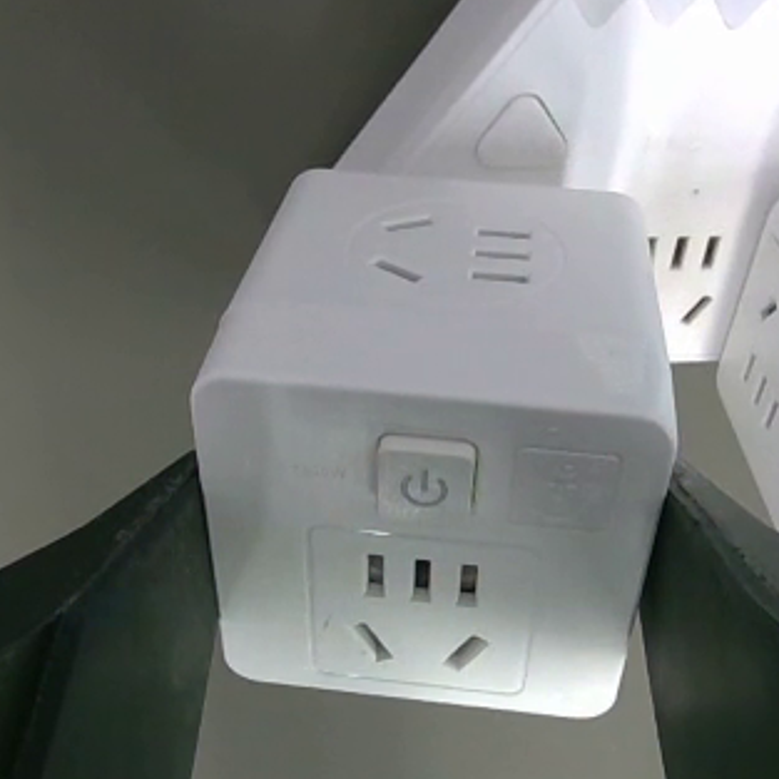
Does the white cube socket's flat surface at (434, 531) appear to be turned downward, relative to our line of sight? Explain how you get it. Normal (right, down, forward): [-0.11, 0.55, -0.83]
Result: yep
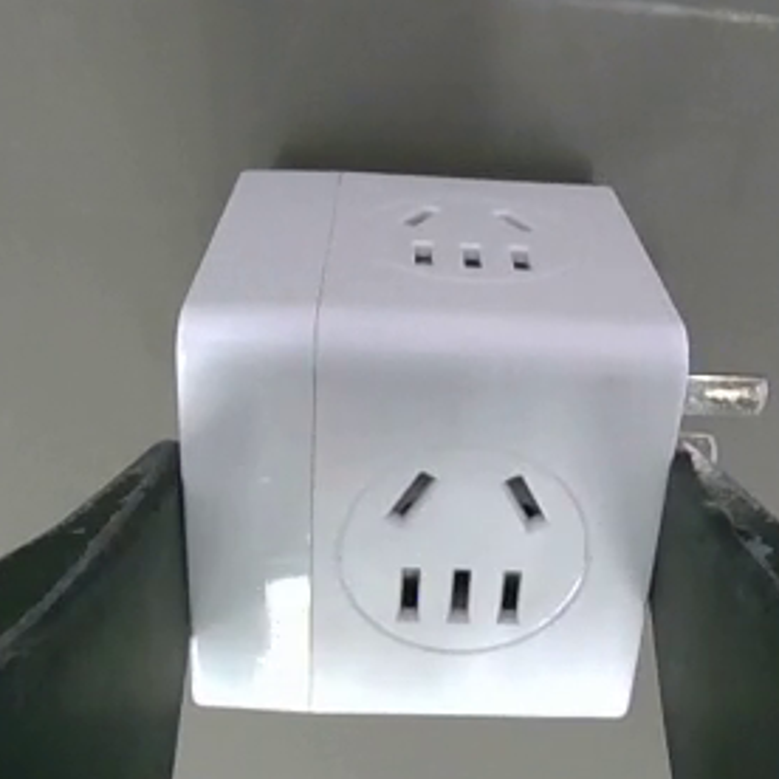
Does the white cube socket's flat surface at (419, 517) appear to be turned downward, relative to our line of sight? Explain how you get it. Normal (right, down, forward): [0.00, 0.37, -0.93]
Result: yep
